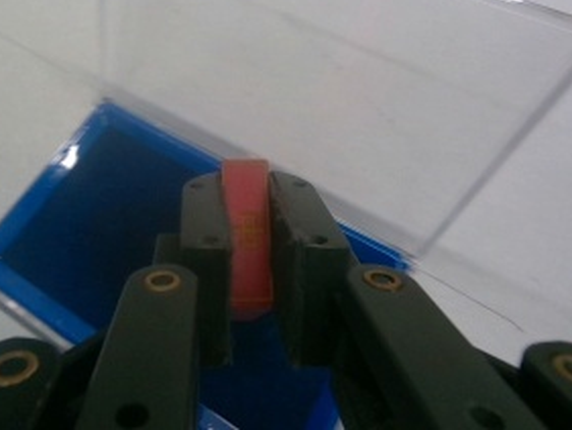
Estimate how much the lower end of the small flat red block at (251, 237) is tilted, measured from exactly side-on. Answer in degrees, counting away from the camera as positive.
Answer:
-24
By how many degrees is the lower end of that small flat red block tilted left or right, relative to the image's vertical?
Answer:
right by 5 degrees
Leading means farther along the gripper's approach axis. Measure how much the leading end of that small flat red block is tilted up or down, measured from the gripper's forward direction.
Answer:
up by 42 degrees
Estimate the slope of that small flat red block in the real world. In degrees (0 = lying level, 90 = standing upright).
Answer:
4 degrees
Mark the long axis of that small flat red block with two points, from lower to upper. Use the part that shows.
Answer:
(258, 318) and (245, 158)
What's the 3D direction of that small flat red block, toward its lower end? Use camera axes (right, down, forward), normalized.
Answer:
(0.11, 0.90, -0.43)
